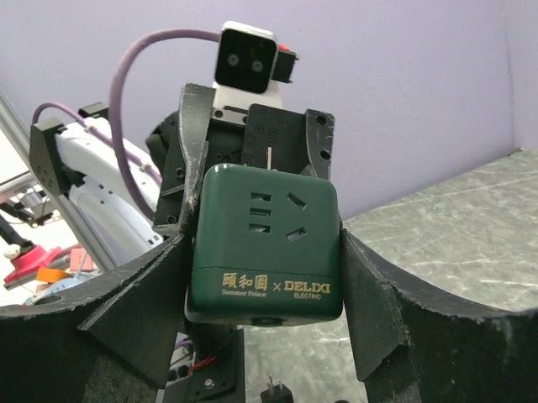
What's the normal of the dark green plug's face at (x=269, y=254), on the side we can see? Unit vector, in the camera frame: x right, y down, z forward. (0.22, -0.39, -0.89)
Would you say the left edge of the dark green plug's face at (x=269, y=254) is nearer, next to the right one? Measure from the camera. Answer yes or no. Yes
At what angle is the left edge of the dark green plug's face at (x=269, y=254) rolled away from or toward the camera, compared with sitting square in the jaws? Toward by 15°
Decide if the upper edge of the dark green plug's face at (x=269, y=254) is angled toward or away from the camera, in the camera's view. Away
